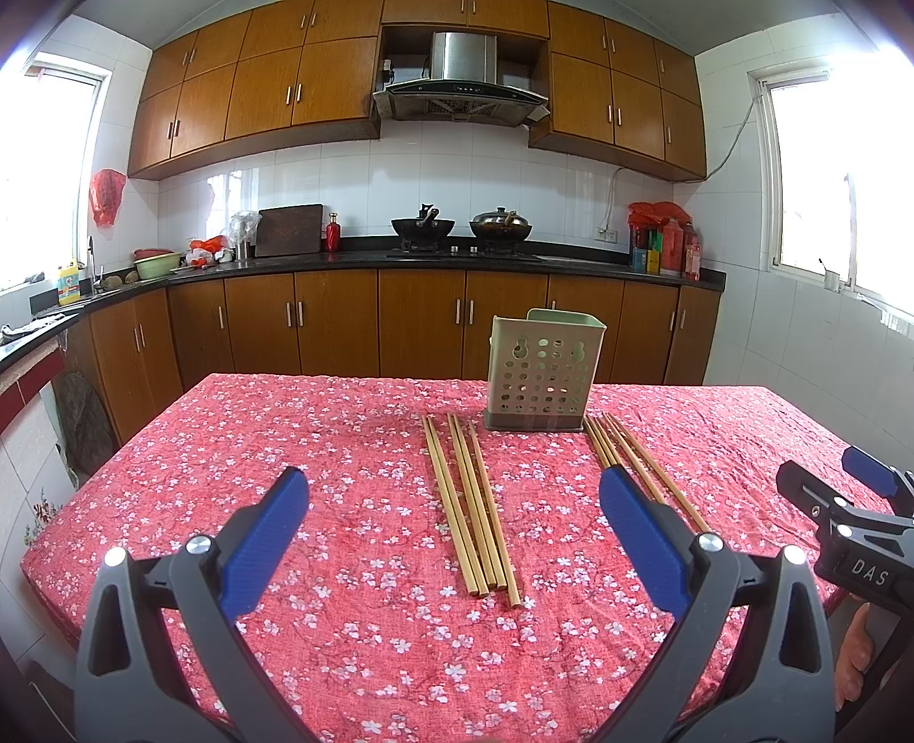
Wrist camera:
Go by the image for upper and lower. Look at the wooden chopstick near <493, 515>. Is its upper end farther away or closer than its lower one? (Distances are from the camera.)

farther away

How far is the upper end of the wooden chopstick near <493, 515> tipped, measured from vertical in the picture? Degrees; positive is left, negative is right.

14

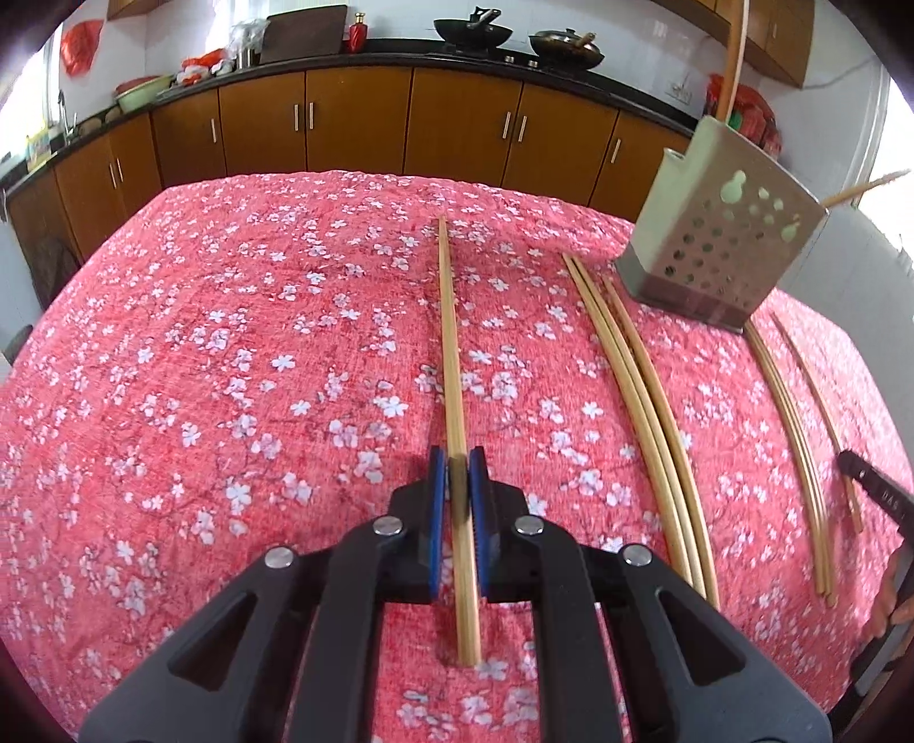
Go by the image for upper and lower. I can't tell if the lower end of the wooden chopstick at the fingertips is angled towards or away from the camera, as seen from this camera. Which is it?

towards

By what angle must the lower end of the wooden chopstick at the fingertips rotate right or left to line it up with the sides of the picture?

turn it left by 4 degrees

